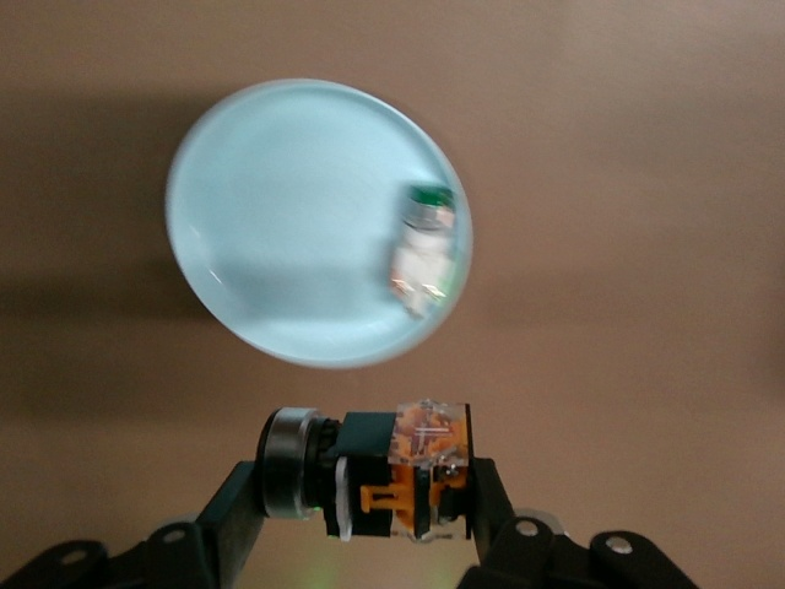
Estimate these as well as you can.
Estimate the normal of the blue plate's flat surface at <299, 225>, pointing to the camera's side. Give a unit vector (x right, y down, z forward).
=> [-0.02, 0.46, -0.89]
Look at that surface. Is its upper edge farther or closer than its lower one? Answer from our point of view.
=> closer
